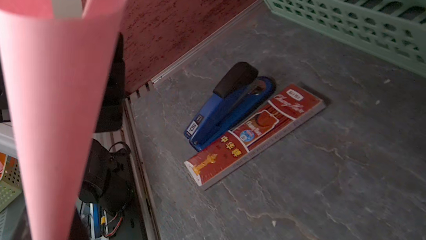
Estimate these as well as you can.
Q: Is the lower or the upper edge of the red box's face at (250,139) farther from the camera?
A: the upper edge
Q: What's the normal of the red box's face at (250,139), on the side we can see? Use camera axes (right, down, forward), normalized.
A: [-0.44, -0.50, -0.74]
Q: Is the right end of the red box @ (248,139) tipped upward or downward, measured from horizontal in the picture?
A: upward
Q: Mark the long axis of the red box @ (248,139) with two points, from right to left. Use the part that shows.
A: (314,93) and (192,178)
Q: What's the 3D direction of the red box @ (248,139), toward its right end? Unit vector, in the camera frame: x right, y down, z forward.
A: [0.77, -0.64, -0.01]
